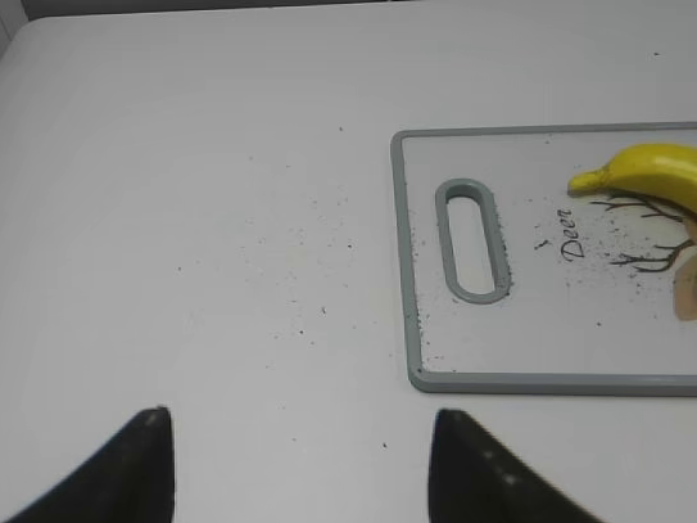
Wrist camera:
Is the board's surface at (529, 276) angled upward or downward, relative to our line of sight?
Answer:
up
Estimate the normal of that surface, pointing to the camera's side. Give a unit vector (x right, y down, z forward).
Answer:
[-0.01, -0.64, -0.77]
